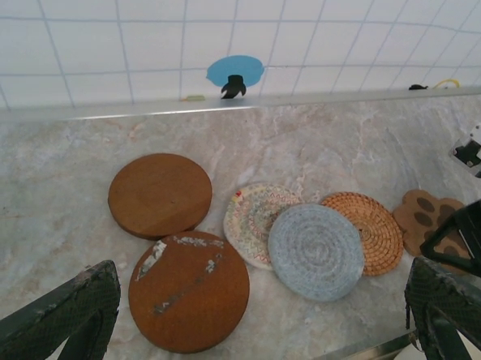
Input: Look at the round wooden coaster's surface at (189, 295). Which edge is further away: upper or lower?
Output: the upper edge
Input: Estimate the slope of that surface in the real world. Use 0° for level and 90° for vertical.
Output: 0 degrees
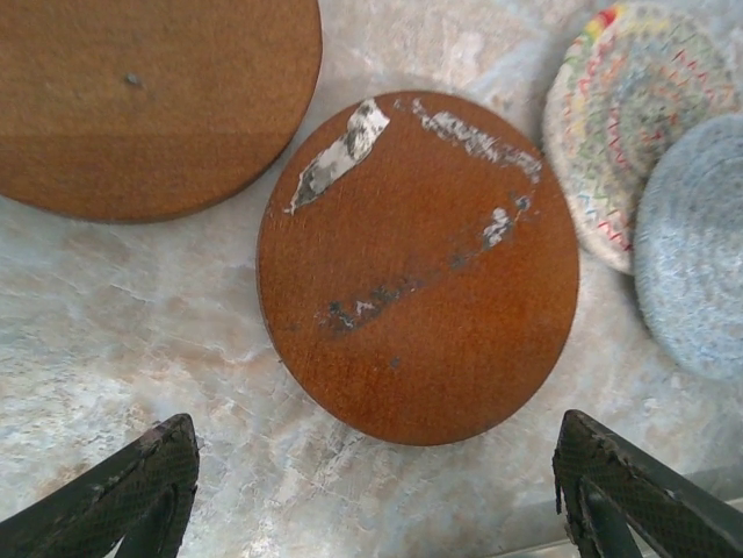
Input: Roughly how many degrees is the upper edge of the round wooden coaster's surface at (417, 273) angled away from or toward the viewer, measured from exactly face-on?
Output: away from the viewer by 3 degrees
